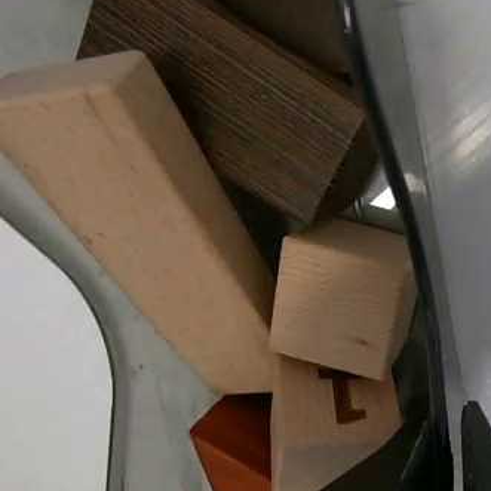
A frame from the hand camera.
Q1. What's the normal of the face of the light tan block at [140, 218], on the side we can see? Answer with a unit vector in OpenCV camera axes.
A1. x=-0.31, y=0.57, z=-0.76

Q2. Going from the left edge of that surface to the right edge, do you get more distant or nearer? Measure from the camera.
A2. nearer

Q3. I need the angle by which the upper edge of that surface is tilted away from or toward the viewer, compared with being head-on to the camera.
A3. 37° toward

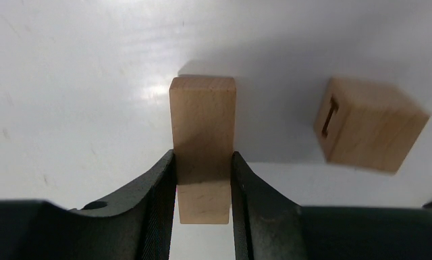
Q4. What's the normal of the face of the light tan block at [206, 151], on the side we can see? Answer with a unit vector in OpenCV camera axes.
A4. x=0.03, y=0.47, z=-0.88

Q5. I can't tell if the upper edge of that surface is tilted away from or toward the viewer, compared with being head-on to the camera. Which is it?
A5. toward

